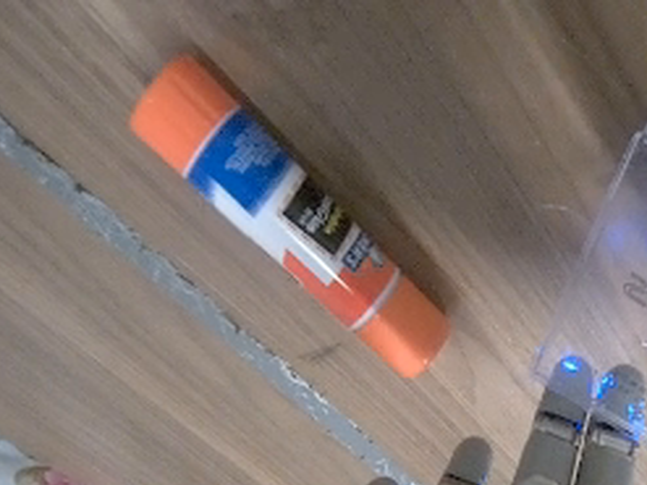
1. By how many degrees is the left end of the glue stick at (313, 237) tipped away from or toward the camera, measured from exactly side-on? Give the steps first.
Ends: left (152, 84); right (436, 354)
Axis, right to left (right, down, forward): (-0.76, -0.65, -0.04)
Result: Toward the camera by 1 deg.
